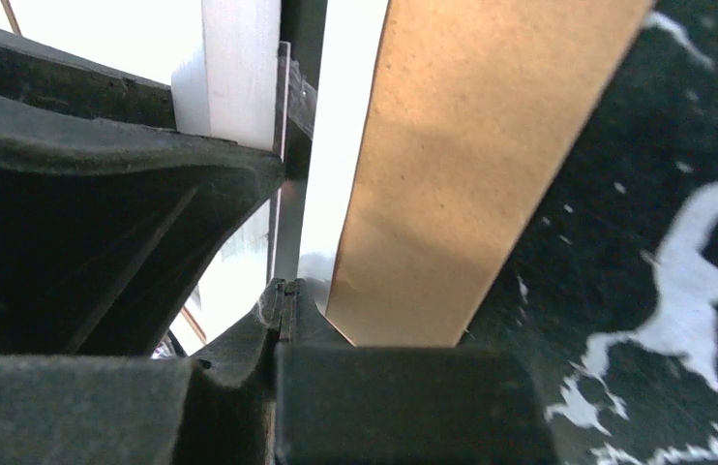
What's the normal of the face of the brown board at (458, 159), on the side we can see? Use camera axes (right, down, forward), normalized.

(-0.63, 0.44, -0.64)

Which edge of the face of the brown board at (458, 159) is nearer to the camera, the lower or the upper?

The upper edge

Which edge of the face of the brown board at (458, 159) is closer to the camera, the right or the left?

The right edge

